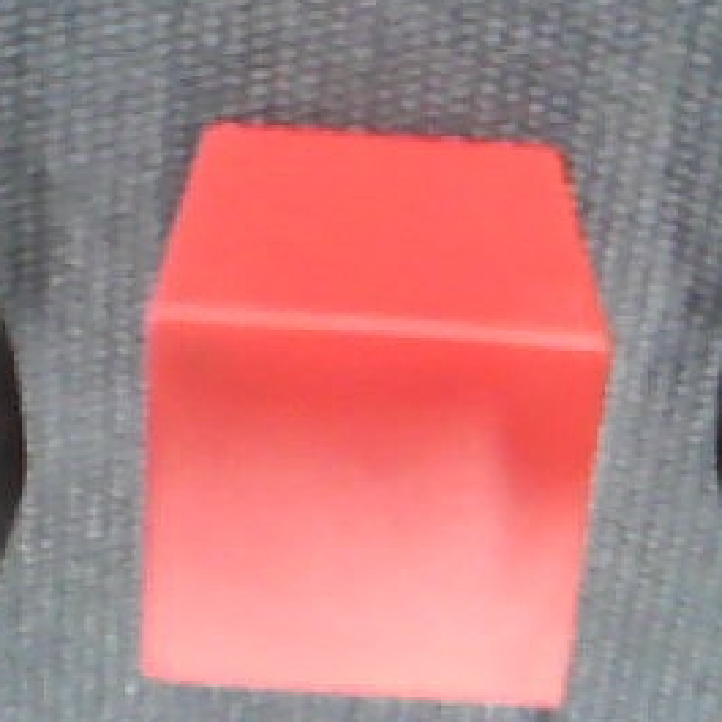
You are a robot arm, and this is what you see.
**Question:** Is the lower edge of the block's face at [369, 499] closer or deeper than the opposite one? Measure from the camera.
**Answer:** deeper

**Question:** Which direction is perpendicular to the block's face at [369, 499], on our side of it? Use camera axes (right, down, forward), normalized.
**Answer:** [-0.03, 0.50, -0.86]

